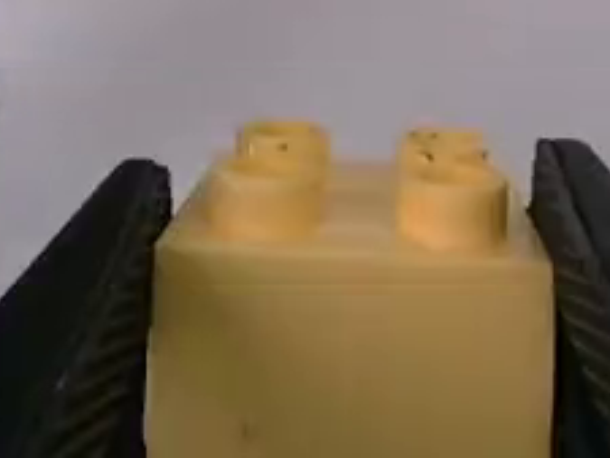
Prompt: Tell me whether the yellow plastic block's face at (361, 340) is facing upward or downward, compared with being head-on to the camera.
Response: downward

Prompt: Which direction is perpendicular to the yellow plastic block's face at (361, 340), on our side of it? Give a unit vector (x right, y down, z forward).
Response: (-0.02, 0.27, -0.96)

